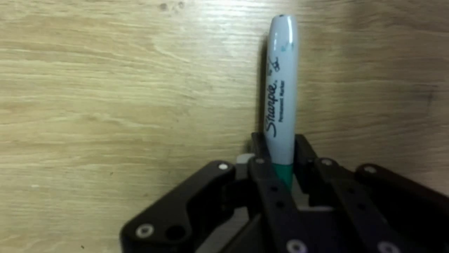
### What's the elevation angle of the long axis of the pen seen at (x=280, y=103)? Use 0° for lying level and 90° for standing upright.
6°

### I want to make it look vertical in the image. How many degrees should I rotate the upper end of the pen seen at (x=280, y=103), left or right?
turn it left by 1°

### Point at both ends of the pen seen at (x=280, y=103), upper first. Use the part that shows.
(x=282, y=15) and (x=279, y=187)

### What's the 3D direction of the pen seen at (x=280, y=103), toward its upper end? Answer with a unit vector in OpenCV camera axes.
(-0.01, -0.99, -0.11)

